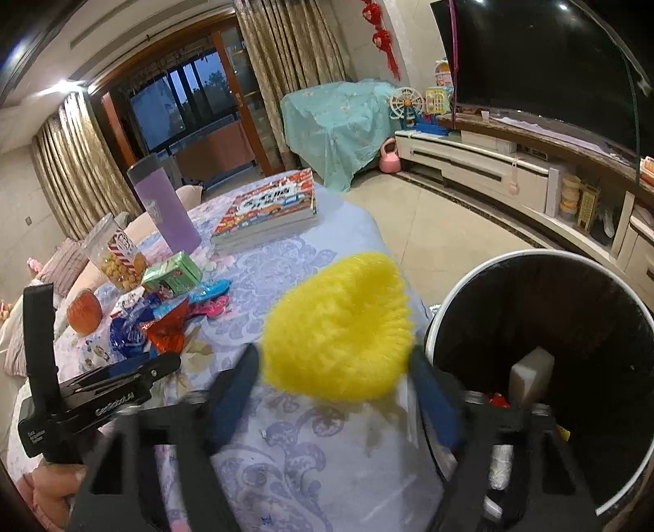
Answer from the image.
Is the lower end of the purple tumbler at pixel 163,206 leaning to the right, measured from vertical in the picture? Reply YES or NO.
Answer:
YES
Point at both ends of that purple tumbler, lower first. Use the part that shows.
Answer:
190,253 and 140,159
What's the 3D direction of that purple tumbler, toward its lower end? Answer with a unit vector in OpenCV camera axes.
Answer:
x=0.26, y=0.77, z=0.59
